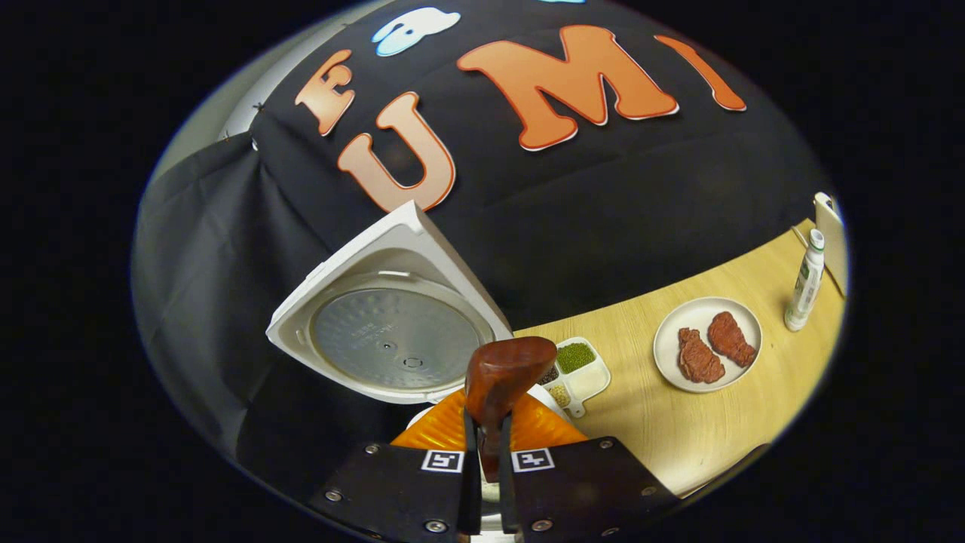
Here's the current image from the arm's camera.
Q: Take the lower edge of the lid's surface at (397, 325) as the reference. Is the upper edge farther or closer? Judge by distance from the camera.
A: Closer.
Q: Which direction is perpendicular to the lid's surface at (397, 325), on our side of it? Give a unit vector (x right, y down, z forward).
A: [0.11, 0.53, -0.84]
